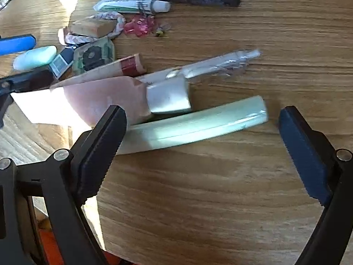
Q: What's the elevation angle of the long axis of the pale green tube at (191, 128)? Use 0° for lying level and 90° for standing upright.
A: 1 deg
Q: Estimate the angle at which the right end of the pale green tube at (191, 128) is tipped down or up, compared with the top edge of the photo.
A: up by 14 deg
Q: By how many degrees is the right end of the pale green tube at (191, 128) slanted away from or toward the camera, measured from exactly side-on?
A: toward by 10 deg
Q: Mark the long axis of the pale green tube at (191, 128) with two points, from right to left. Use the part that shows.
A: (265, 107) and (115, 143)
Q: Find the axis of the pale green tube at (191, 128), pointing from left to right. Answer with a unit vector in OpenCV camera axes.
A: x=0.95, y=-0.23, z=-0.22
